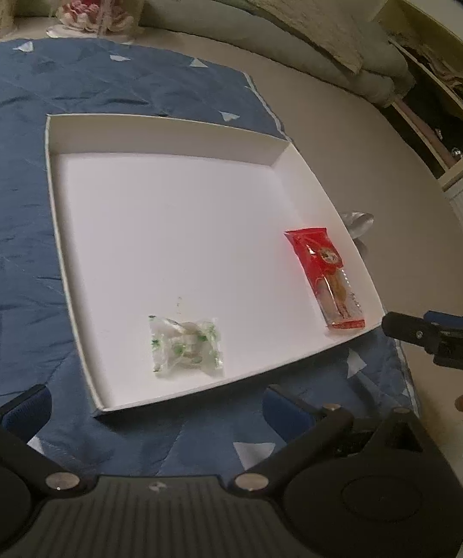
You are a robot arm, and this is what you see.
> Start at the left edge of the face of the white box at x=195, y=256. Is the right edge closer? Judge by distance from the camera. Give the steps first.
Normal (right, down, forward): [0.49, -0.47, -0.74]
Result: No
